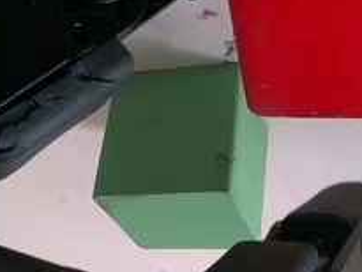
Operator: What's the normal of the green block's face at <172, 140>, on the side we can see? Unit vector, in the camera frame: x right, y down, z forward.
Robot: (-0.28, -0.53, -0.80)
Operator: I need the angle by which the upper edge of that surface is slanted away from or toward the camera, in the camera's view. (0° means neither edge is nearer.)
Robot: 33° away
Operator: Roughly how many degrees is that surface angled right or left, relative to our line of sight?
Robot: 20° left
